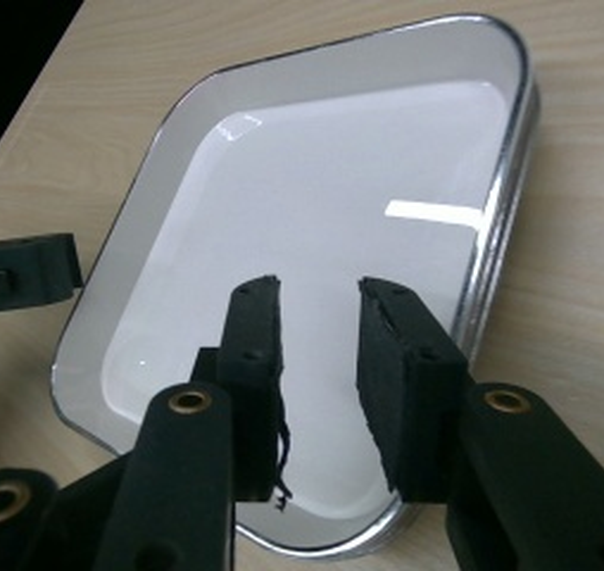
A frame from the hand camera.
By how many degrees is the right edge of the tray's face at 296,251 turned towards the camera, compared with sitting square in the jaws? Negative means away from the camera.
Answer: 34
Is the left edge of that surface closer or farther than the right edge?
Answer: farther
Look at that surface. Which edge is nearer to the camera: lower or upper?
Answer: lower
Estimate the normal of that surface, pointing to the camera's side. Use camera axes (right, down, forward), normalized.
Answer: (-0.52, -0.39, -0.76)
